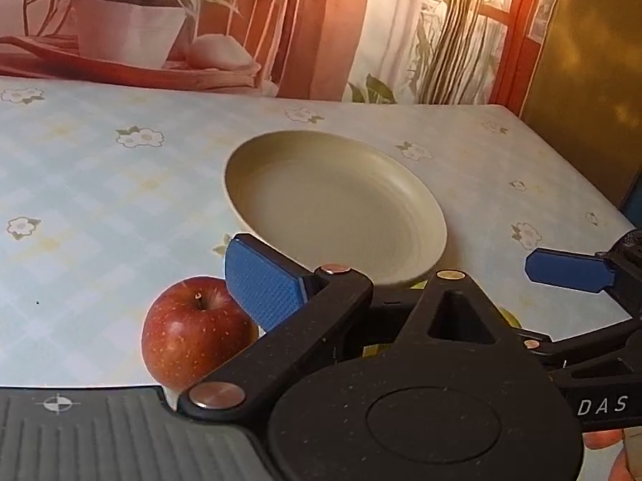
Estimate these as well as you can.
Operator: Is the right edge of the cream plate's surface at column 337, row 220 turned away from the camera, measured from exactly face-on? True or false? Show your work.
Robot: Normal (right, down, forward): x=0.31, y=-0.72, z=-0.62
Result: true
